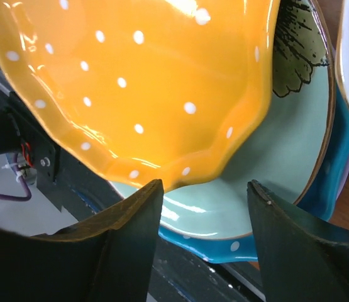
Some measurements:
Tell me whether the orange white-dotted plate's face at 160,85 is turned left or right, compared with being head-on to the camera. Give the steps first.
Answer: Normal (right, down, forward): x=-0.51, y=0.43, z=-0.74
Result: Left.
